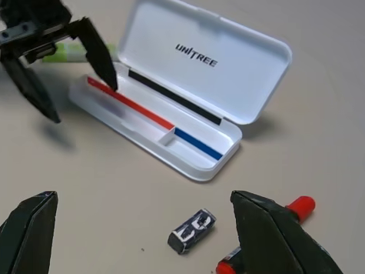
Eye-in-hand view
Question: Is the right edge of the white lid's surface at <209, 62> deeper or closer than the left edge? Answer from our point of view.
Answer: closer

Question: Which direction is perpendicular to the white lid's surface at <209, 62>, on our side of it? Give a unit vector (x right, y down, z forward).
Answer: (-0.42, 0.09, -0.90)

